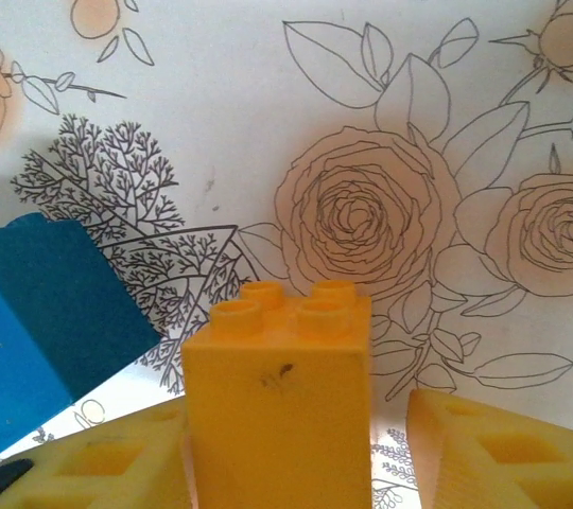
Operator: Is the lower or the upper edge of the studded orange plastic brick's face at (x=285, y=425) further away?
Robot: The lower edge
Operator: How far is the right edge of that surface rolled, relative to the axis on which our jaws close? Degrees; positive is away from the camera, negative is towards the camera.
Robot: -10
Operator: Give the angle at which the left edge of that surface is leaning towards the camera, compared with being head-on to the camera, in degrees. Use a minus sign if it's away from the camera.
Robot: -15
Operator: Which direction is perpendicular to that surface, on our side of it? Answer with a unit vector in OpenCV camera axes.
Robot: x=-0.22, y=0.17, z=-0.96
